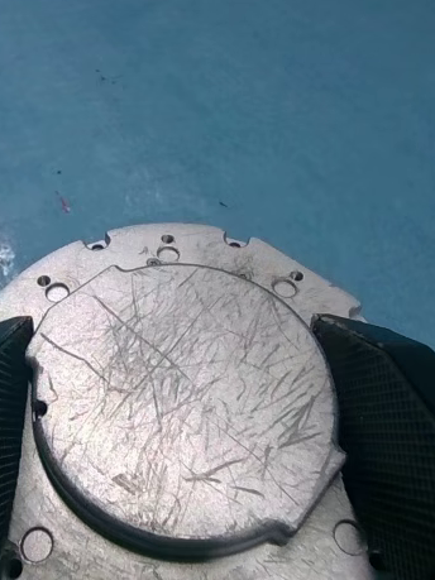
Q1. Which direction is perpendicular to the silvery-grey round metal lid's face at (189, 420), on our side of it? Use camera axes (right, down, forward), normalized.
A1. x=0.10, y=-0.60, z=-0.79

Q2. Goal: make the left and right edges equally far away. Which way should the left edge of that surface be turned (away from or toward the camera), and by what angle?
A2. turn it 4° away from the camera

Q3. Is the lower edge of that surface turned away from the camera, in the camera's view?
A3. no

